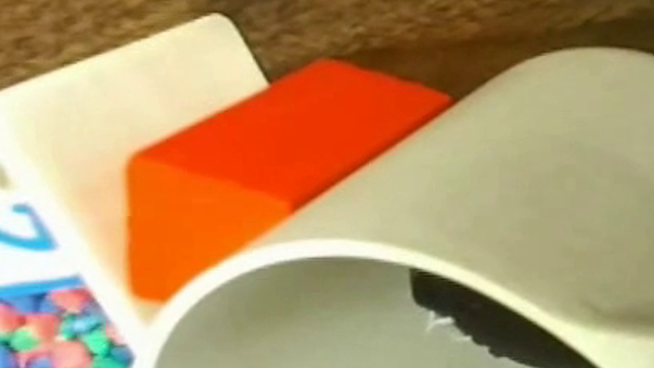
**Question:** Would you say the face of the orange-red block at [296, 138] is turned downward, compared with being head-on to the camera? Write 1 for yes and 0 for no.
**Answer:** 0

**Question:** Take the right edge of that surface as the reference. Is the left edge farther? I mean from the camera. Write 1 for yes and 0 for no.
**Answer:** 0

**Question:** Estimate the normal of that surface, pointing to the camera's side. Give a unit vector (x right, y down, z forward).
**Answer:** [0.09, -0.88, -0.47]

